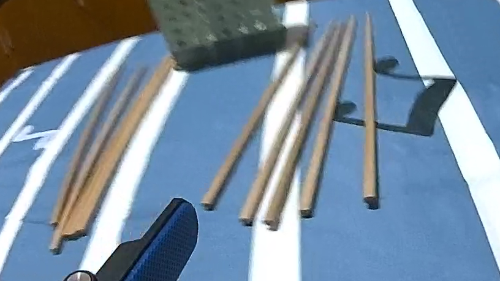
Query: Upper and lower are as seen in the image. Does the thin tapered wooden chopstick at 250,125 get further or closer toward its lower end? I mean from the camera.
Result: closer
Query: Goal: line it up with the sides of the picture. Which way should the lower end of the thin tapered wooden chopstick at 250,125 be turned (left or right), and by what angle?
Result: turn it right by 30 deg
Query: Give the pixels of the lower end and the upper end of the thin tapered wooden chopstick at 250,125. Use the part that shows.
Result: 204,208 and 300,43
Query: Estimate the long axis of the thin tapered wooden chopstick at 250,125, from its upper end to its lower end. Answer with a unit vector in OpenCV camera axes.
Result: [-0.38, 0.67, -0.64]
